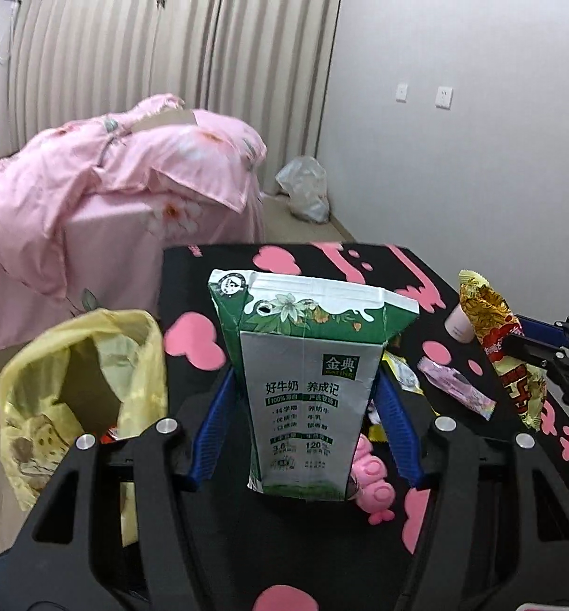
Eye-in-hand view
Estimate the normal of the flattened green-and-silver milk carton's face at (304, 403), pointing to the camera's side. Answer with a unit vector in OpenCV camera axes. (-0.12, 0.41, -0.90)
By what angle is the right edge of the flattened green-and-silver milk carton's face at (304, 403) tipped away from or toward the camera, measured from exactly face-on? Toward by 4°
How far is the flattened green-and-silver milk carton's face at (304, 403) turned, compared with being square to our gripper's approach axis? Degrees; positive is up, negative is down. -8
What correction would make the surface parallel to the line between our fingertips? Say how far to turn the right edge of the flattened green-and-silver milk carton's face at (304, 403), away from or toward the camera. Turn it away from the camera by 4°
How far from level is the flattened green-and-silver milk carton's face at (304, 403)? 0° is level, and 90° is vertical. 77°
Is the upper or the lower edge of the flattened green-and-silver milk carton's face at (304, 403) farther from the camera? Lower
